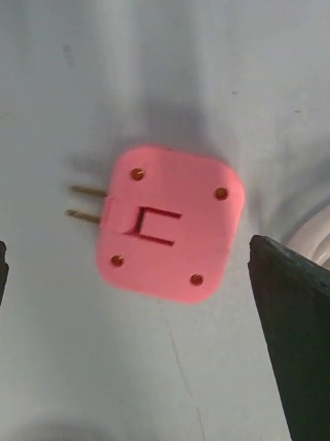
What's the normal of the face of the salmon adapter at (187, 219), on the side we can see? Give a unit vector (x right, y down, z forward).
(0.00, 0.29, -0.96)
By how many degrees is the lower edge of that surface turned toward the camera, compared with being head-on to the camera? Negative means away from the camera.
-17
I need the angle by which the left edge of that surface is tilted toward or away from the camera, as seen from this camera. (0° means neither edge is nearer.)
3 degrees toward the camera
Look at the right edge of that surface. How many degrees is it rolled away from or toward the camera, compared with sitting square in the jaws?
5 degrees toward the camera
